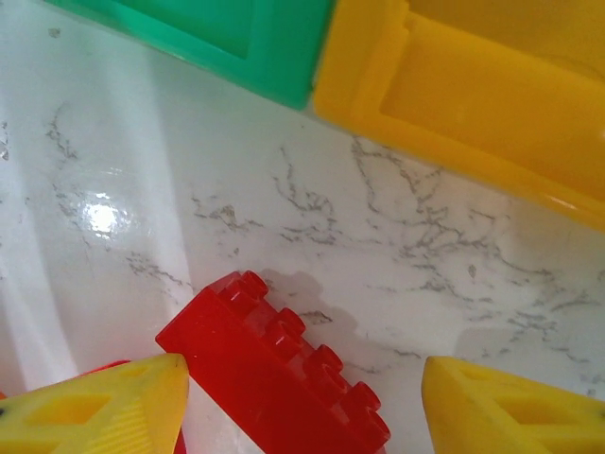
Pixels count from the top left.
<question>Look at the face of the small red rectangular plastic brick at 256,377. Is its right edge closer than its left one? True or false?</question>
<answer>True</answer>
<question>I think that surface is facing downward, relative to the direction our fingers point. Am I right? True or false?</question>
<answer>False</answer>
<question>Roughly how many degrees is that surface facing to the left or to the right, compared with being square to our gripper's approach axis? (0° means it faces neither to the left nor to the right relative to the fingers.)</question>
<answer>To the left by 6 degrees</answer>
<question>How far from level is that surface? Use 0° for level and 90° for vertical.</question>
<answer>3 degrees</answer>
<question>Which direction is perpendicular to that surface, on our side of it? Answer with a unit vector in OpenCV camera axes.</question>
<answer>(-0.11, 0.00, -0.99)</answer>
